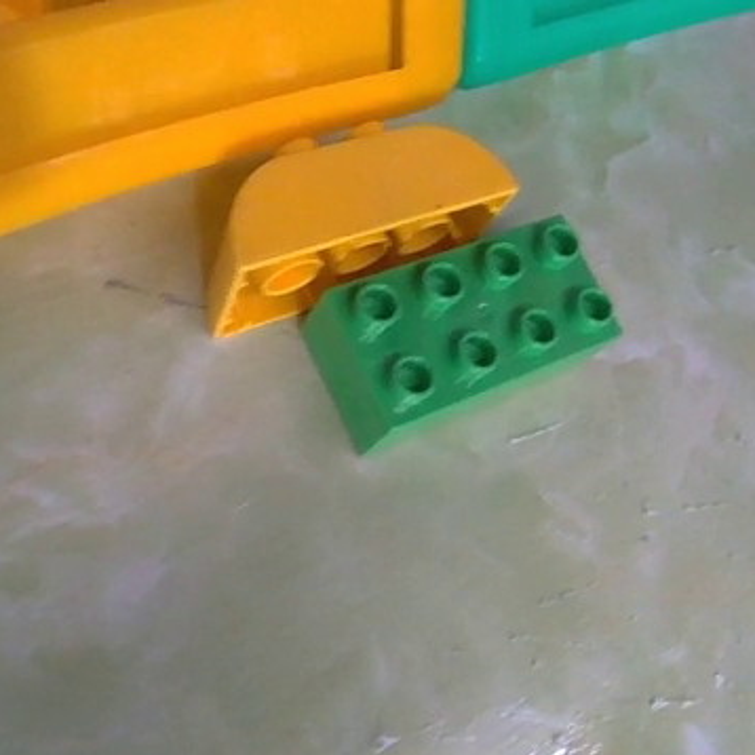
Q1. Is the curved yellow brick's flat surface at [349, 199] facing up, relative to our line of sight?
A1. Yes

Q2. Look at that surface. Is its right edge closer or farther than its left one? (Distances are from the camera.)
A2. Farther

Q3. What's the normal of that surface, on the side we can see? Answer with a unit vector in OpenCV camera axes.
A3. x=0.32, y=-0.39, z=-0.87

